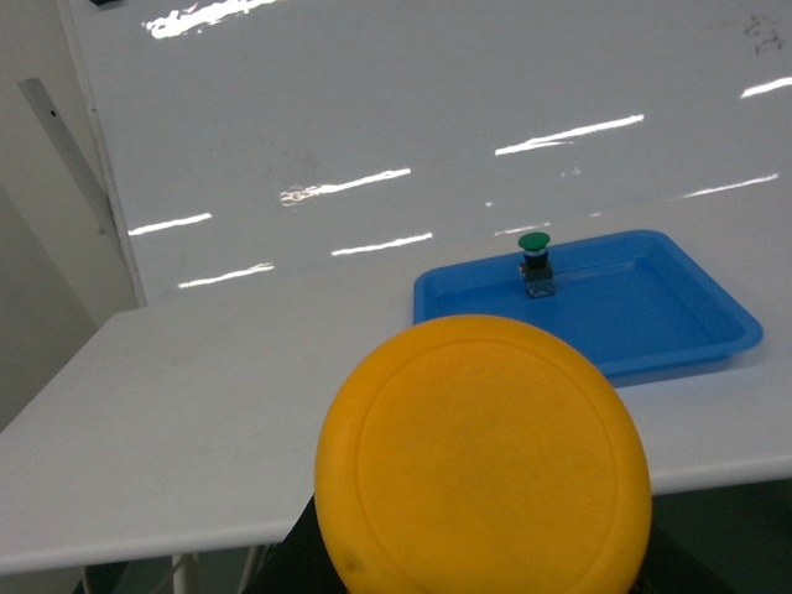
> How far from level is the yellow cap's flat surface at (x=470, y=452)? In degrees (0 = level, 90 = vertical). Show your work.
Normal (right, down, forward): x=-0.07, y=-0.29, z=-0.96
Up: x=-0.25, y=-0.83, z=-0.51
Result: 42 degrees
